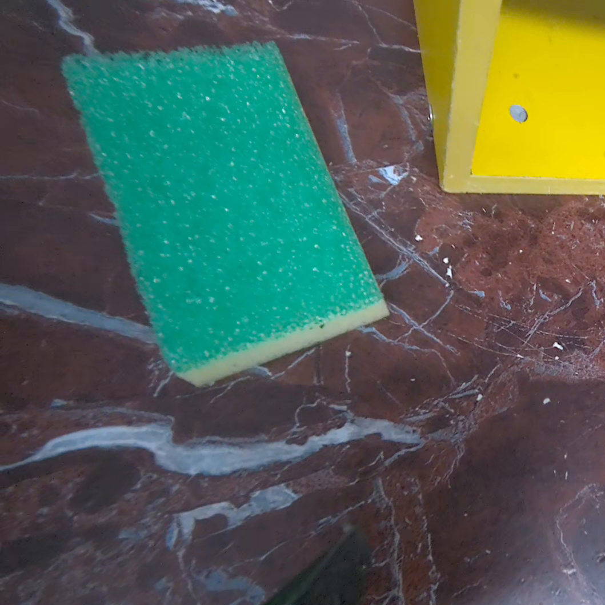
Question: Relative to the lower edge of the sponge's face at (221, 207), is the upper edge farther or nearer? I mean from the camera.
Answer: farther

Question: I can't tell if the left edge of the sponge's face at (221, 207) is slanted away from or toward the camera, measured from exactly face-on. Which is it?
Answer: away

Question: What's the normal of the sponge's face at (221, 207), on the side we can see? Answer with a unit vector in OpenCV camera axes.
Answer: [-0.20, -0.35, -0.92]

